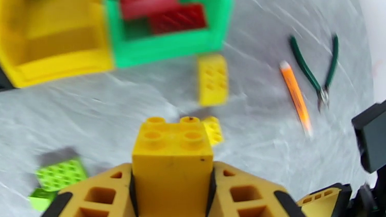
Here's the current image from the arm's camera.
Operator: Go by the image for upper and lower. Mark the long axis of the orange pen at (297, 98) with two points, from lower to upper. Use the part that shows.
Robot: (309, 136) and (282, 61)
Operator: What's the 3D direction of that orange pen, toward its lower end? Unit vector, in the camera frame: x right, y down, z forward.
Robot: (0.47, 0.85, 0.24)
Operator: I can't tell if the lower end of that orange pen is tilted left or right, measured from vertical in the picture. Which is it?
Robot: right
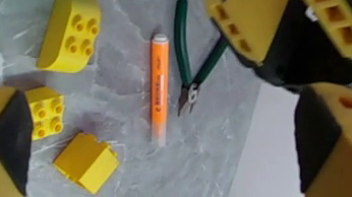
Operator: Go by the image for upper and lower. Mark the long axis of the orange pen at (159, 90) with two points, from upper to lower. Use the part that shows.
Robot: (159, 34) and (159, 145)
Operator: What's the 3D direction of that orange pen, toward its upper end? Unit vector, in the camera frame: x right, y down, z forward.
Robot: (0.02, -0.84, -0.54)
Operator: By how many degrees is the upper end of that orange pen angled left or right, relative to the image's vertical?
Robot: 0°
